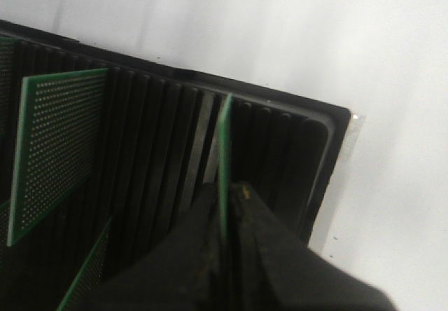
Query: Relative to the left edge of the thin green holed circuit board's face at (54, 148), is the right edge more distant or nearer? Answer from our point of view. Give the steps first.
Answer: Normal (right, down, forward): x=0.98, y=0.20, z=0.04
Result: more distant
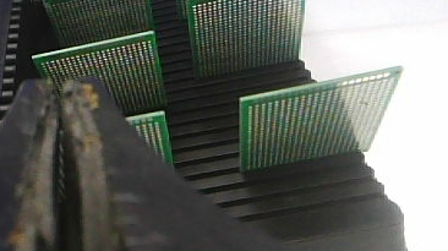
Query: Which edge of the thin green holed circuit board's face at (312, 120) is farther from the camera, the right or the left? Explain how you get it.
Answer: Normal (right, down, forward): x=0.20, y=0.87, z=-0.45
Result: the right edge
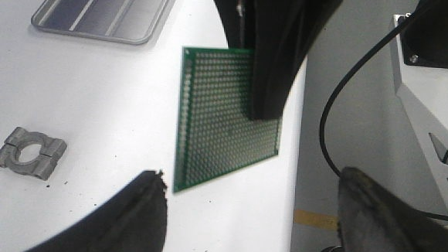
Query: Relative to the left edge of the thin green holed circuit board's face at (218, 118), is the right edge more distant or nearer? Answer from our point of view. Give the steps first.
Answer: Normal (right, down, forward): x=0.74, y=0.23, z=-0.63
Result: more distant
